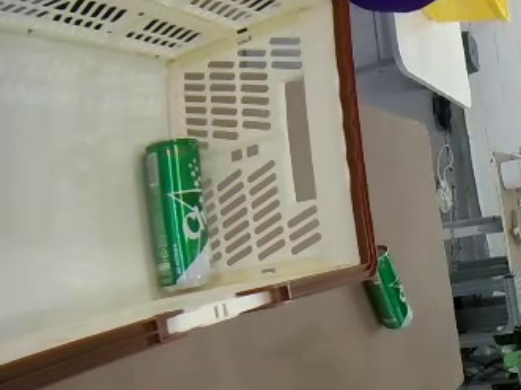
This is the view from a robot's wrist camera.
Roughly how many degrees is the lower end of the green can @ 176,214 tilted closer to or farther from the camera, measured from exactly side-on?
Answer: 6° closer
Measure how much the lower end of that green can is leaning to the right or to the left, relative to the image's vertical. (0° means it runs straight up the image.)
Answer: 7° right
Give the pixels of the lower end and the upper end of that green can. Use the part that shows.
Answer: 187,288 and 168,139
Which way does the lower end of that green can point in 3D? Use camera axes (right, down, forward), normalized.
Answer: x=0.15, y=0.98, z=-0.11
